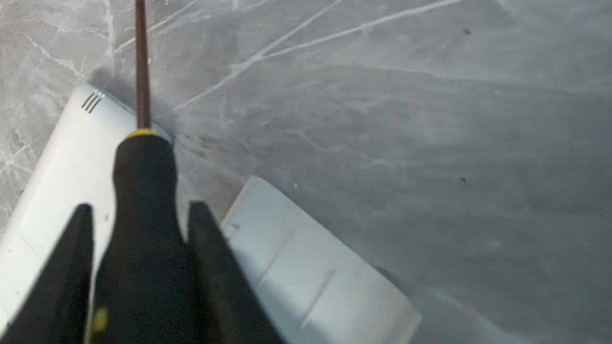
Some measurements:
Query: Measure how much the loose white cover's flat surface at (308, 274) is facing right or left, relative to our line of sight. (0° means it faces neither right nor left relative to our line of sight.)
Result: 4 degrees left
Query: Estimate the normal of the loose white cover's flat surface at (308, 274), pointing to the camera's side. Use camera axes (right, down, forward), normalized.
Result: [-0.05, 0.04, -1.00]
